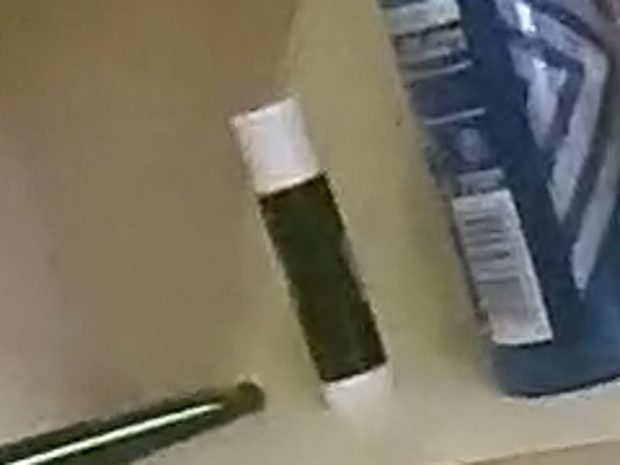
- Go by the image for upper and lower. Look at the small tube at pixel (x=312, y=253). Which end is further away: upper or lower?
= Lower.
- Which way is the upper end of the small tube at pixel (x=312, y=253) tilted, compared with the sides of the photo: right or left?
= Left.
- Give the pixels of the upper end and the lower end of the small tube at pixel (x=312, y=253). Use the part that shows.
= (x=261, y=104) and (x=365, y=404)
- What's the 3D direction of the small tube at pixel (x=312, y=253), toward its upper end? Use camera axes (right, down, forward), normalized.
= [-0.33, -0.93, -0.17]
